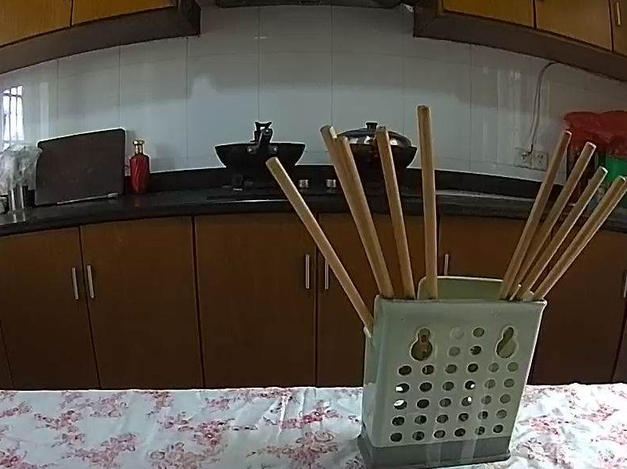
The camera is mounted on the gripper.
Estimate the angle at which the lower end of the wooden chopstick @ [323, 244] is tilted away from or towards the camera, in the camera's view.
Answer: Away from the camera by 31°
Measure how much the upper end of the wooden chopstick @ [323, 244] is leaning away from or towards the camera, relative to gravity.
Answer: Towards the camera by 25°
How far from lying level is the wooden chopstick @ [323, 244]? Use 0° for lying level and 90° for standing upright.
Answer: 54°
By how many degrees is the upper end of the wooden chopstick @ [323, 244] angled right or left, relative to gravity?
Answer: Left by 29°
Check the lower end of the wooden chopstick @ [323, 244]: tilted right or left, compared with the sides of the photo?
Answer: Right
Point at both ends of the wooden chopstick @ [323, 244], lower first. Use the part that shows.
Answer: [374, 331] and [270, 158]
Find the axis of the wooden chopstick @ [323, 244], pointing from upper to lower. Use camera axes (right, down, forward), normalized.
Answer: (0.46, 0.76, 0.47)
